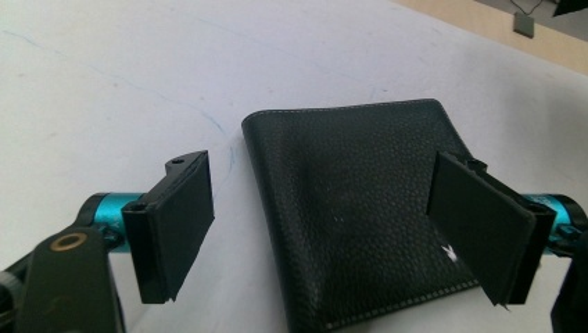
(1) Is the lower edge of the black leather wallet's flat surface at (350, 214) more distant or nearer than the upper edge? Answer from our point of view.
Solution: nearer
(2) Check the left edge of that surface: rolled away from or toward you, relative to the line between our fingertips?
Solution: toward
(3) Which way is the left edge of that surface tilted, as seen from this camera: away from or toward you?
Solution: toward
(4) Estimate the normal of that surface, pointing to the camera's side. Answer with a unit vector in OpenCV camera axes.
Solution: [0.19, -0.53, -0.83]
